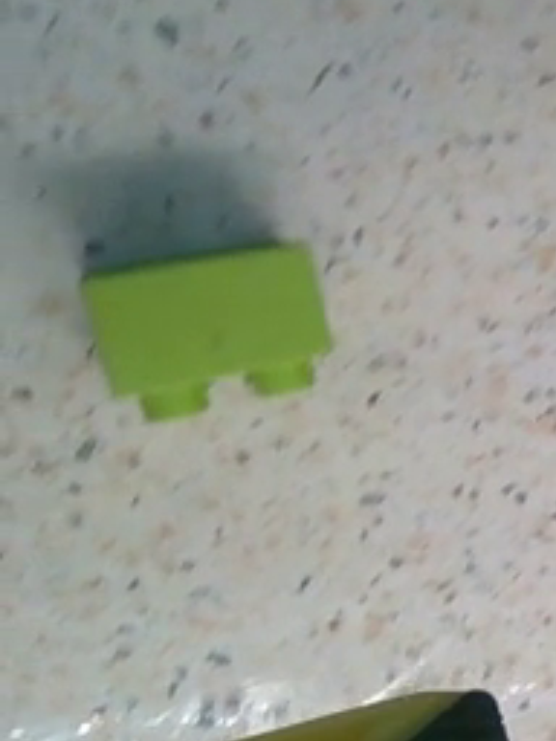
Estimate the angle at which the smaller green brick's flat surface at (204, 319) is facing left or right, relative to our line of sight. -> 5 deg right
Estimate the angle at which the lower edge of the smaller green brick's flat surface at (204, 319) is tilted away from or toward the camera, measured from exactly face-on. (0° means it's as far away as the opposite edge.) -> 6 deg away
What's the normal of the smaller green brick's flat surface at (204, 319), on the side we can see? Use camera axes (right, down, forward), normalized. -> x=0.14, y=0.14, z=-0.98
